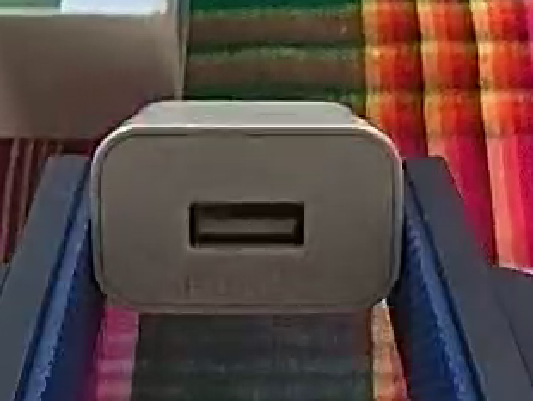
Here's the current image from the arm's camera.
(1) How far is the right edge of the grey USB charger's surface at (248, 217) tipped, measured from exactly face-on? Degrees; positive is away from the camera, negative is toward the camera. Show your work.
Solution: Normal (right, down, forward): [0.02, 0.22, -0.98]
Result: 0
